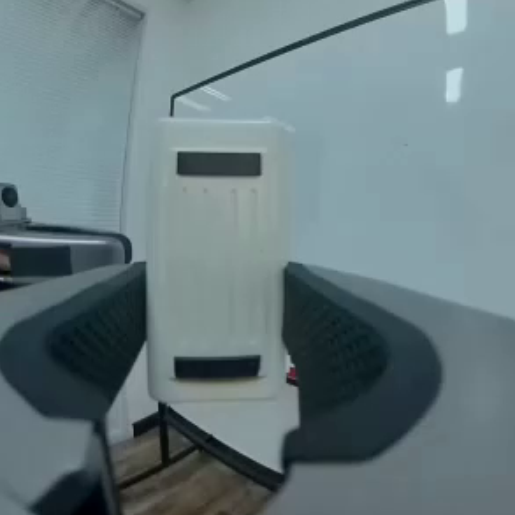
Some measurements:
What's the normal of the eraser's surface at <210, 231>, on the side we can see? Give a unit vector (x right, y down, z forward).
[0.17, 0.24, -0.96]
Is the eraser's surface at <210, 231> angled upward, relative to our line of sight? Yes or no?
no
